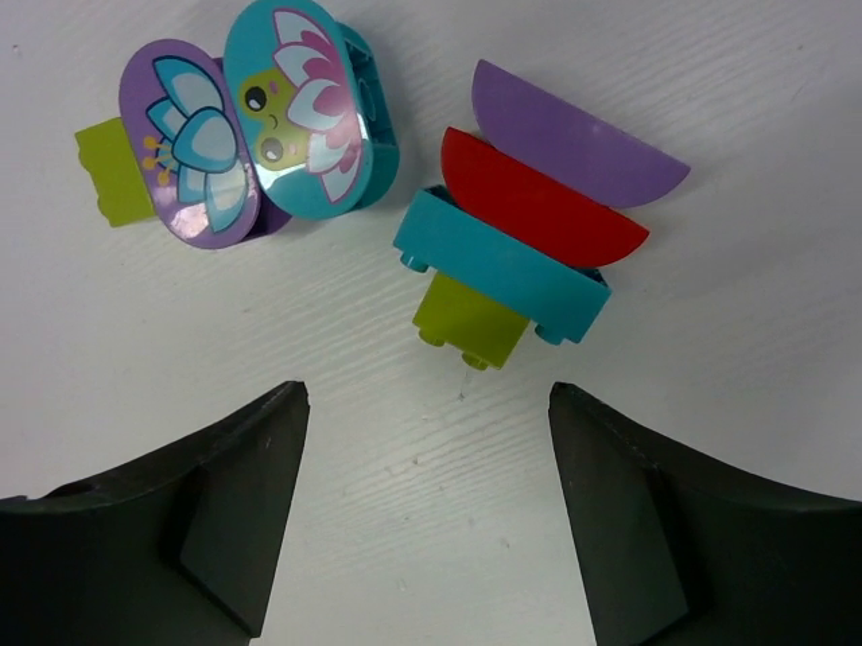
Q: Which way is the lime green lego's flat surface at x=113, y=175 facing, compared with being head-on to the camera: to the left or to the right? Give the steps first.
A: Normal (right, down, forward): x=-0.19, y=0.30, z=-0.93
Result: left
